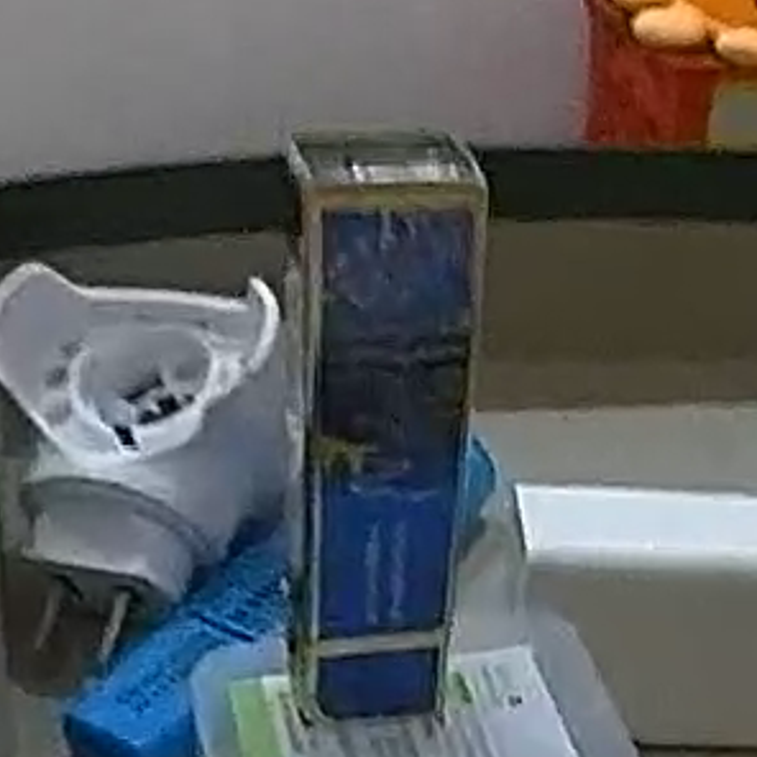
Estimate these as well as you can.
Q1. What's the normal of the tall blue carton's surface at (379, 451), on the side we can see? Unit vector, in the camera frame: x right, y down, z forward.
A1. (0.18, 0.48, -0.86)

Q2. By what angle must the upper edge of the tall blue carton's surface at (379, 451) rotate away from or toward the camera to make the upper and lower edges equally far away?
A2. turn it away from the camera by 32 deg

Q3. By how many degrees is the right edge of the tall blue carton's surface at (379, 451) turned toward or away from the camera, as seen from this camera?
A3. away by 12 deg

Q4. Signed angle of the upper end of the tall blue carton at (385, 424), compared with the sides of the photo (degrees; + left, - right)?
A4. -4

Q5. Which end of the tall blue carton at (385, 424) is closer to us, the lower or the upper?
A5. upper

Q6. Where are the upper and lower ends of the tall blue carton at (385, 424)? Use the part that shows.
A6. (402, 132) and (364, 718)

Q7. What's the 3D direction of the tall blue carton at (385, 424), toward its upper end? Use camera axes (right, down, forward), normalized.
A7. (0.06, -0.87, -0.49)

